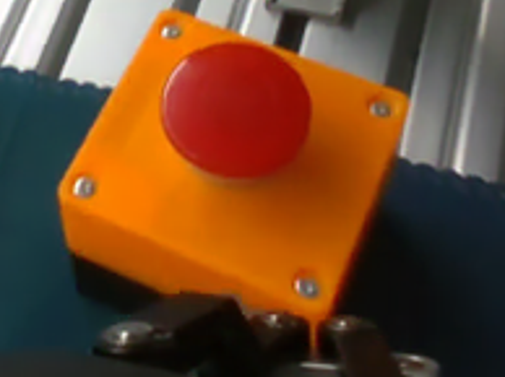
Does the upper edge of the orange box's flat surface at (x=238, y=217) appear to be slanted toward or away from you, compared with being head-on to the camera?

away from me

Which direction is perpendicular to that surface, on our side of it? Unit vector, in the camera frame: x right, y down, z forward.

x=0.04, y=-0.47, z=-0.88

